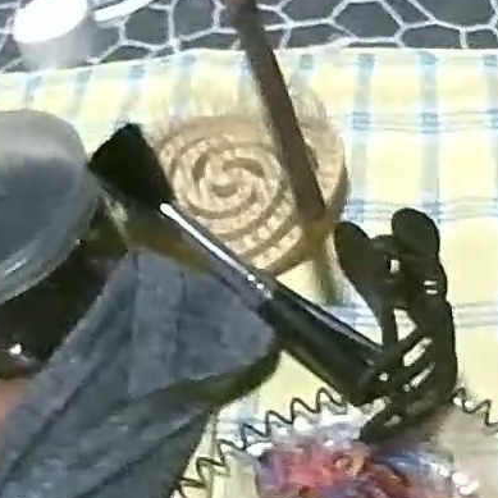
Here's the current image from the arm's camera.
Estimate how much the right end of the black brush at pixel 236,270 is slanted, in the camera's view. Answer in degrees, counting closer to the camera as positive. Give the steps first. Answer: Ends: right 376,391; left 97,148
Axis, left to right (right, down, forward): (0.75, 0.65, -0.08)
Result: 5
